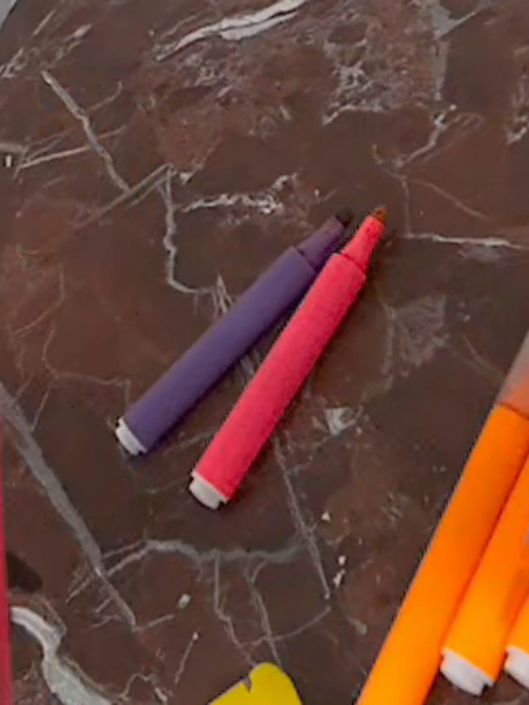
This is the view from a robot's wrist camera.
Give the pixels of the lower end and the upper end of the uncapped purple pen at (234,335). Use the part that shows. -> (123,448) and (343,224)
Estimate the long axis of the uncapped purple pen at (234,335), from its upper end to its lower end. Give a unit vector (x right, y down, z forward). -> (-0.73, 0.68, 0.03)
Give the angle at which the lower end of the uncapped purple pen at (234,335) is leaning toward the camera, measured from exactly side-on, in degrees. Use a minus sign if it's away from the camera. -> -2
